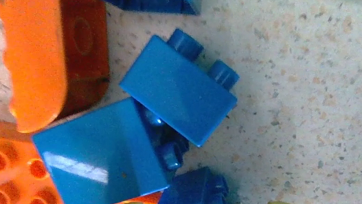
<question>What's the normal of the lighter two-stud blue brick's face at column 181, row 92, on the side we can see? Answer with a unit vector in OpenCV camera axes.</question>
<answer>[-0.16, 0.15, -0.98]</answer>
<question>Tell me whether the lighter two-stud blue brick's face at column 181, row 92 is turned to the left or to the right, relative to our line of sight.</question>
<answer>Left</answer>
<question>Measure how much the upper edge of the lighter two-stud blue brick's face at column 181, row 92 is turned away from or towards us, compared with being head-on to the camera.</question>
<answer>7 degrees towards</answer>
